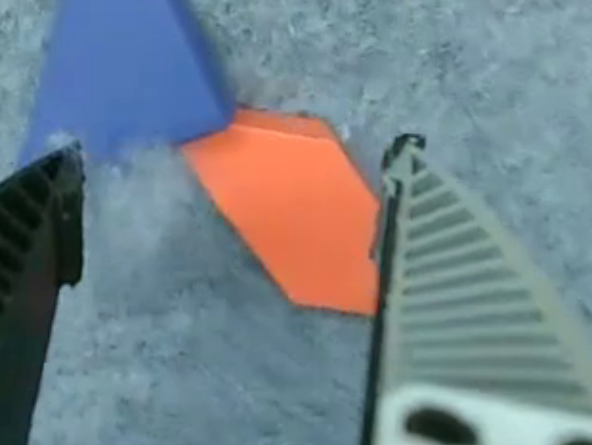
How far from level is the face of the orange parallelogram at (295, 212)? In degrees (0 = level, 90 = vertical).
7°

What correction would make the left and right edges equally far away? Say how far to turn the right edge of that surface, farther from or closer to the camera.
turn it 10° closer to the camera

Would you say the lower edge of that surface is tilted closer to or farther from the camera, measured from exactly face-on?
farther from the camera

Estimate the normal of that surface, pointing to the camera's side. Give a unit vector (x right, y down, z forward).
(0.15, 0.51, -0.85)

